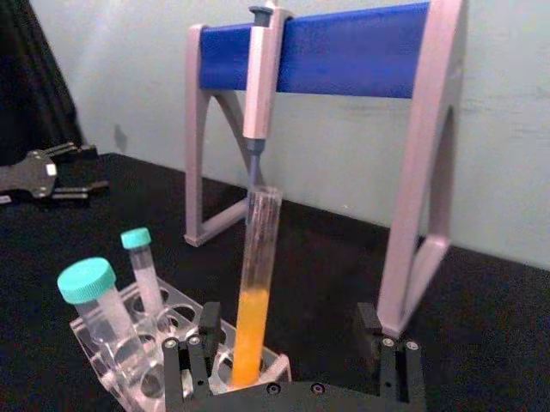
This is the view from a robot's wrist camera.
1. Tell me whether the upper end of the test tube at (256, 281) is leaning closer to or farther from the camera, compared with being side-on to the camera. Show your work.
Ends: upper (268, 186); lower (242, 388)
Axis, lower to upper (right, down, forward): x=0.13, y=-0.96, z=-0.26
Result: Closer
